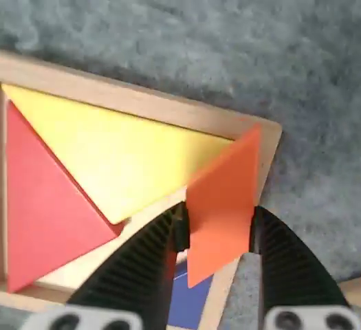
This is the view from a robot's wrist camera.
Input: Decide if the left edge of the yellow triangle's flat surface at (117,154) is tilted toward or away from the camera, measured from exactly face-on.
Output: away
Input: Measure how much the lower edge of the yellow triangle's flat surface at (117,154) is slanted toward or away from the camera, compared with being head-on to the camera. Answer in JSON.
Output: {"direction": "away", "degrees": 20}
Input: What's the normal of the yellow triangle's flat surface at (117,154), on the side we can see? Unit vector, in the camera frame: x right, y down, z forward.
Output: x=-0.18, y=0.35, z=-0.92
